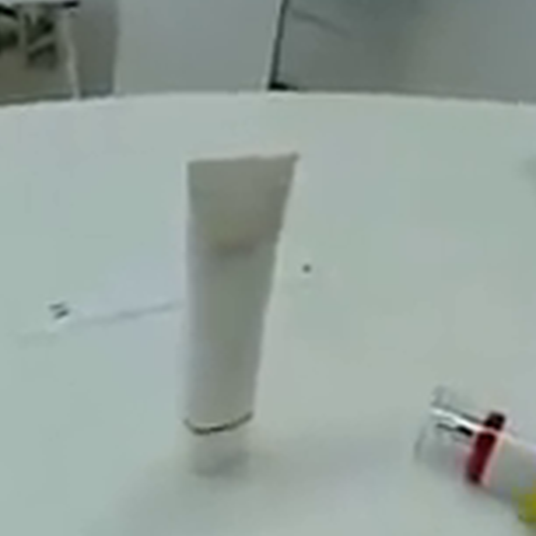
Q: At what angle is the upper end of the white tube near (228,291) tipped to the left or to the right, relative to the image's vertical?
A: 5 deg right
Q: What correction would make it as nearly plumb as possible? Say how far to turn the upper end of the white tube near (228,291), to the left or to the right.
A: Turn it 1 deg right
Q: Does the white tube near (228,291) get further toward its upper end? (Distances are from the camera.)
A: Nope
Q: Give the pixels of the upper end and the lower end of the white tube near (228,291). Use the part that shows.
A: (242,146) and (216,438)
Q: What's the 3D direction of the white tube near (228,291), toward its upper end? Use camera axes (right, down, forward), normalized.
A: x=0.11, y=-0.91, z=-0.40
